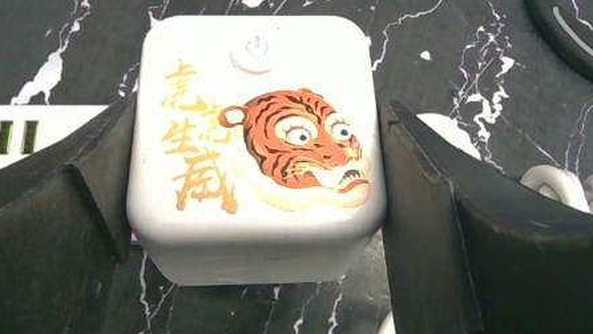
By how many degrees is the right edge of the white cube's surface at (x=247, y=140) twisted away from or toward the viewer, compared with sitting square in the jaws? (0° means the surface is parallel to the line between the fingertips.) 3° away
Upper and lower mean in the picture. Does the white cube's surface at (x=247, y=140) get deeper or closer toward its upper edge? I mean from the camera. deeper
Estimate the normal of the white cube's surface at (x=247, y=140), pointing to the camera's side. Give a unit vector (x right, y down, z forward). [0.06, -0.31, -0.95]
